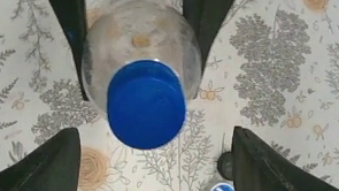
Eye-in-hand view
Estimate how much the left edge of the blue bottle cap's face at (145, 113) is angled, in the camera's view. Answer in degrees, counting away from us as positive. -1
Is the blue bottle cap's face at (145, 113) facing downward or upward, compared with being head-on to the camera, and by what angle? 23° down
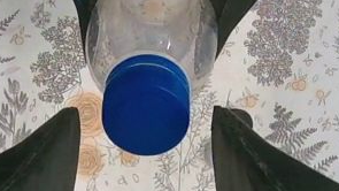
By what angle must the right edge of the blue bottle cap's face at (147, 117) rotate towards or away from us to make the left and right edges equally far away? Turn it 3° away from us
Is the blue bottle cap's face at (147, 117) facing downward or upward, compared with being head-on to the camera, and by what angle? 34° down
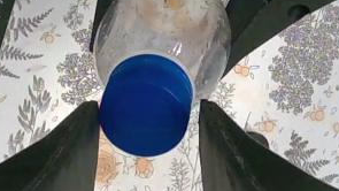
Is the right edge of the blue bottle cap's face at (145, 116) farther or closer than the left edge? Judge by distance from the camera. Closer
